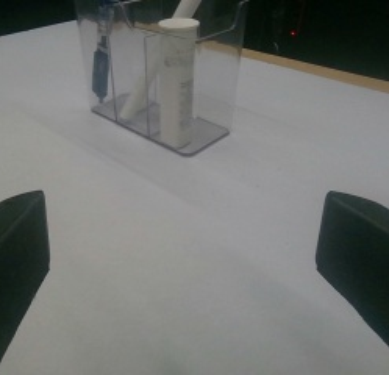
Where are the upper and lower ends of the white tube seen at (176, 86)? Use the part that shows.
(178, 19) and (175, 147)

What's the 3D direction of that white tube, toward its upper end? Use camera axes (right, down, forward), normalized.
x=0.05, y=-0.77, z=-0.64

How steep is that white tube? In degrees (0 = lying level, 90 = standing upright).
88°

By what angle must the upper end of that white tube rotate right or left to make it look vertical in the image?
turn it 1° left

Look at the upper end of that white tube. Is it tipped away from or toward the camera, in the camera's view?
toward the camera

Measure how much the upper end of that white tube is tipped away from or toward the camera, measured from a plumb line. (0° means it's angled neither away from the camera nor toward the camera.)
2° toward the camera

